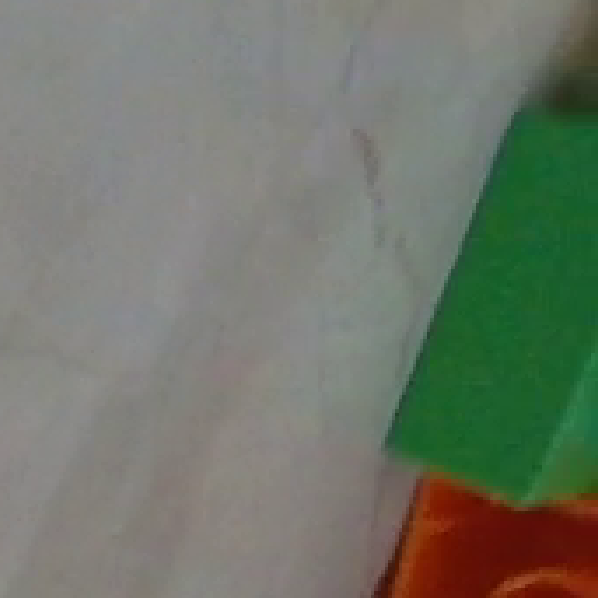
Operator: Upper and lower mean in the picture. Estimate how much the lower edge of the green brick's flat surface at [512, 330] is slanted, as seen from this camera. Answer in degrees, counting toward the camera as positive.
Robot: -3
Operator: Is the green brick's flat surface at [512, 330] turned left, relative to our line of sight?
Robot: Yes.
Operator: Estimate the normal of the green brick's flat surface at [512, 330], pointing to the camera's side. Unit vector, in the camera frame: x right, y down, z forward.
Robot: [-0.51, 0.03, -0.86]
